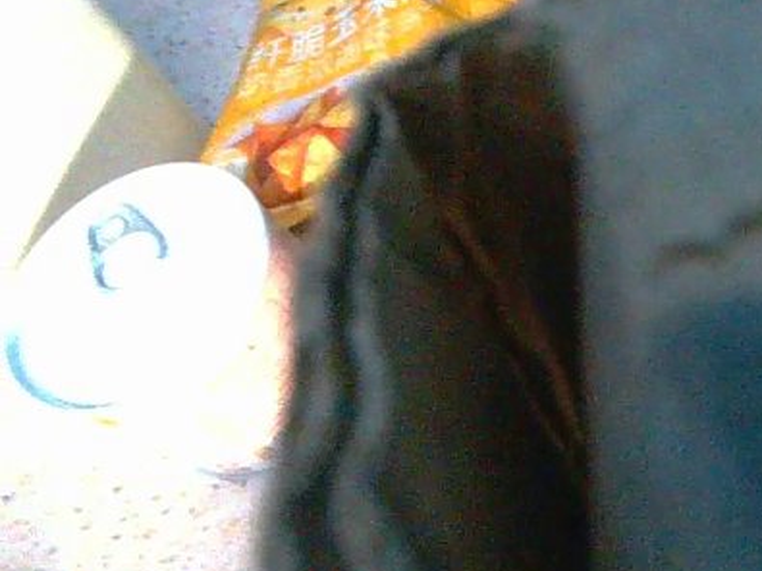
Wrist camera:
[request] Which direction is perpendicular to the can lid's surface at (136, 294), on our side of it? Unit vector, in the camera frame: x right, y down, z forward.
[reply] (-0.43, -0.47, -0.78)
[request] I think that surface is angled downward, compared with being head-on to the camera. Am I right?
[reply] nope
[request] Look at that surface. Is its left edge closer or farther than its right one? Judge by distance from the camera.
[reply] farther
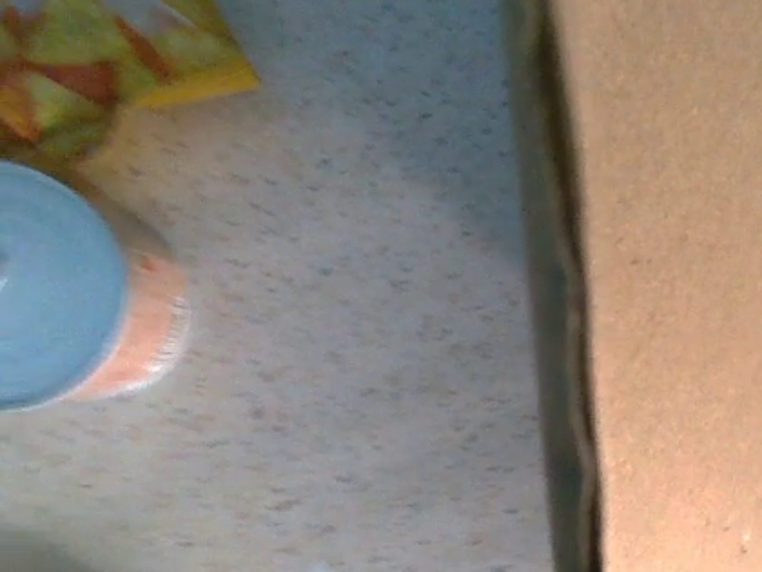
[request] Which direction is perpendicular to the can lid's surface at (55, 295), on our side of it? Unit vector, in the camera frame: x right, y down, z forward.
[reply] (-0.07, -0.09, -0.99)
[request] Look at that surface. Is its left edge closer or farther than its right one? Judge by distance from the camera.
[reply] farther
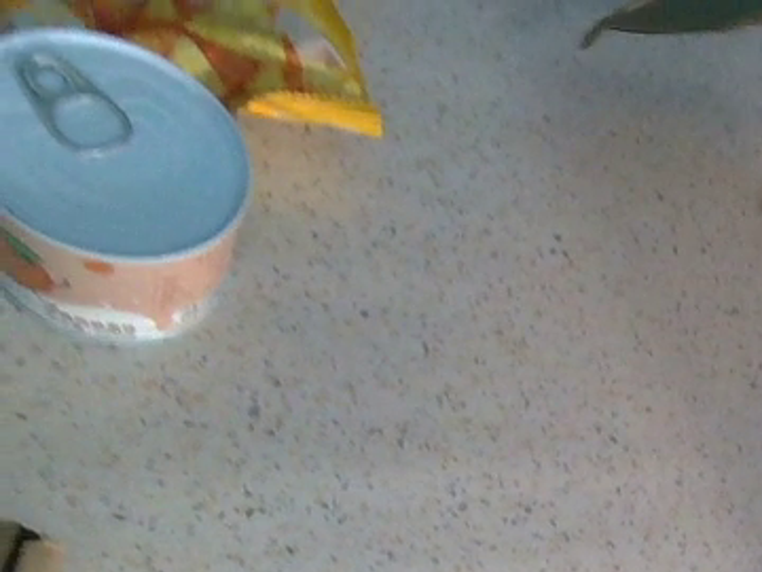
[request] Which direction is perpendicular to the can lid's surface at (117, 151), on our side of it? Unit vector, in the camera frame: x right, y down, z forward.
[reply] (0.28, -0.44, -0.86)
